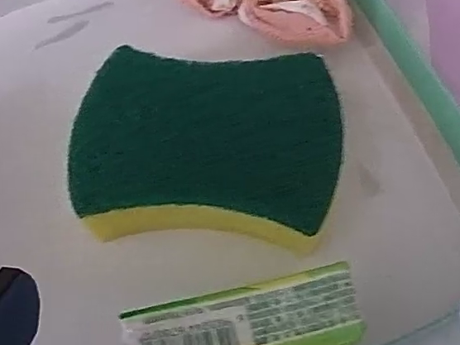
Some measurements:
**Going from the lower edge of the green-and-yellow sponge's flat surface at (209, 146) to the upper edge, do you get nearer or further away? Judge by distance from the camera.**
further away

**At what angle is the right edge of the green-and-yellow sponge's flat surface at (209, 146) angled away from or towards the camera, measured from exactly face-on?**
6 degrees towards

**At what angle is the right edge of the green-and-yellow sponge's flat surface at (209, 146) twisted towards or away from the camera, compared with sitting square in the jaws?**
2 degrees towards

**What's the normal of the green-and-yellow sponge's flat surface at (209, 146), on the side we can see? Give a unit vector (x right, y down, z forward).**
x=-0.06, y=-0.44, z=-0.90

